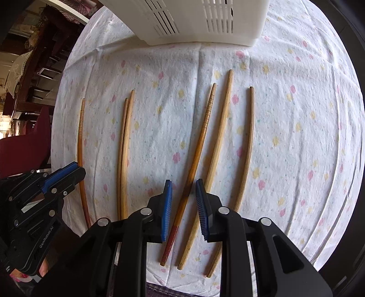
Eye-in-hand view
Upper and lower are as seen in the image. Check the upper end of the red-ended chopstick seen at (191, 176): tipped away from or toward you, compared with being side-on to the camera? toward me
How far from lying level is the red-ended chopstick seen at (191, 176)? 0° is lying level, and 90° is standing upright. 0 deg
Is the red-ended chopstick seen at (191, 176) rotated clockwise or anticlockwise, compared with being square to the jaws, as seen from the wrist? clockwise
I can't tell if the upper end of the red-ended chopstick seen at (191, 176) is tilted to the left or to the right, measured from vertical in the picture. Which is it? to the right
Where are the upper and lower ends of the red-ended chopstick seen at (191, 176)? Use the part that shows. (215, 83) and (162, 266)
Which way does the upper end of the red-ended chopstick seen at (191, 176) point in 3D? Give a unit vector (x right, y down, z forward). [0.25, -0.96, -0.09]
